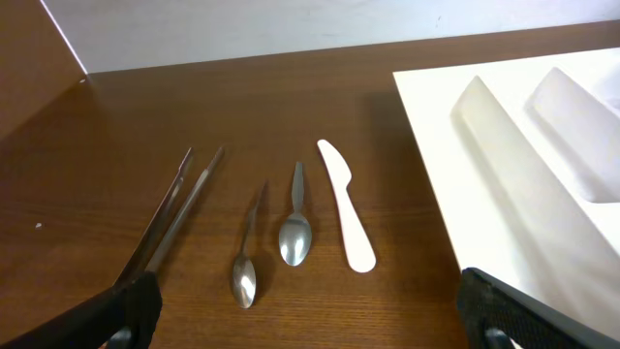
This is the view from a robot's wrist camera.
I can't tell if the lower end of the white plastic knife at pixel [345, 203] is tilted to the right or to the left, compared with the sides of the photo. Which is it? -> Right.
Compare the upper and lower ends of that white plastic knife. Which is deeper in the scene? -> Upper.
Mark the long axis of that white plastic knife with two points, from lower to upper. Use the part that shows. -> [362, 272] and [328, 137]
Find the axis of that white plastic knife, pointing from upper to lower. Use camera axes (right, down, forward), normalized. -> (0.11, 0.68, -0.73)
